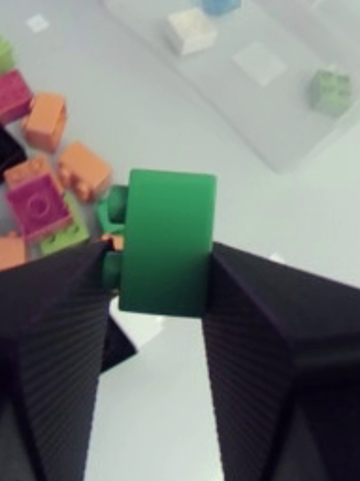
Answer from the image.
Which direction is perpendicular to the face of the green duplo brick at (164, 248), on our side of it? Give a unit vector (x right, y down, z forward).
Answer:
[0.02, 0.09, -1.00]
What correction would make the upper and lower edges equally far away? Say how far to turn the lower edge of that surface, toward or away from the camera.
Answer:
turn it 6° toward the camera
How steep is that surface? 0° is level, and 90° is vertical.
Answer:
23°
